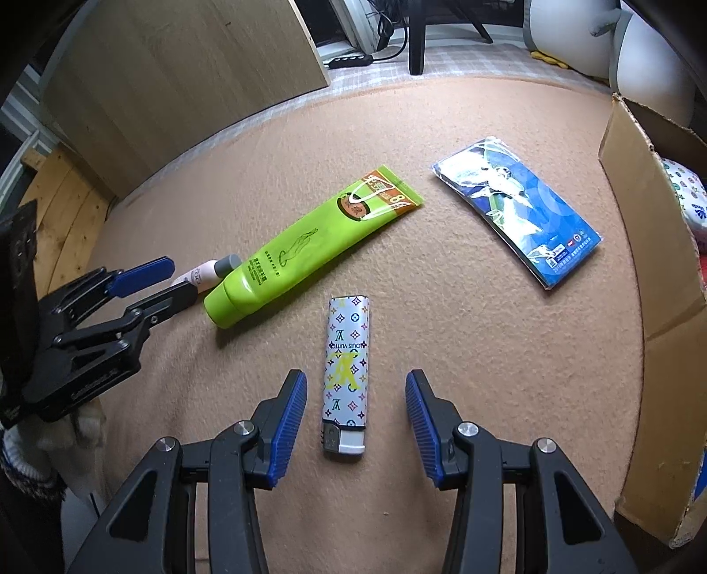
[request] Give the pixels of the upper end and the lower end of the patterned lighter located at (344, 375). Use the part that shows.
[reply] (350, 294) and (339, 455)
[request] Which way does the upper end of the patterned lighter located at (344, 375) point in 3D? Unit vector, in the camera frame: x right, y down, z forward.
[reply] (0.07, -0.93, 0.37)
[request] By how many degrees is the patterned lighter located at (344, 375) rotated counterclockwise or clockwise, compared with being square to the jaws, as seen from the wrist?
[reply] 4 deg clockwise
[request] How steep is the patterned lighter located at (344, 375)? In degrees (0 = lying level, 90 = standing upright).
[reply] 0 deg
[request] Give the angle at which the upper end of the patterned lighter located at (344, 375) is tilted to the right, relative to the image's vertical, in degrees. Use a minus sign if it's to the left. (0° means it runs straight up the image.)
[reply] 4
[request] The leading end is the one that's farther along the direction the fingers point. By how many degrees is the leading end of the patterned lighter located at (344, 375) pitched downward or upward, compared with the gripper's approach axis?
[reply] 57 deg upward
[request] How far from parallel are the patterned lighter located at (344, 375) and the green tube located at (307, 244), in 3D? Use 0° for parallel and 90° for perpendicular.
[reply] 51 deg
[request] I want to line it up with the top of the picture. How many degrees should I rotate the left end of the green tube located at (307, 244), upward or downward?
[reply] turn it 35 deg upward
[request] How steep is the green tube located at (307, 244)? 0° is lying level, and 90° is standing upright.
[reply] 6 deg
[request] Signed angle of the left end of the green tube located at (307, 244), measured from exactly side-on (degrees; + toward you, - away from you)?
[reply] 3
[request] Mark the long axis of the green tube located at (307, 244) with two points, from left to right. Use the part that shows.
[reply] (211, 319) and (409, 178)
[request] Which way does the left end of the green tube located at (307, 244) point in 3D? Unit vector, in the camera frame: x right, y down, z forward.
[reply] (-0.81, 0.58, -0.09)
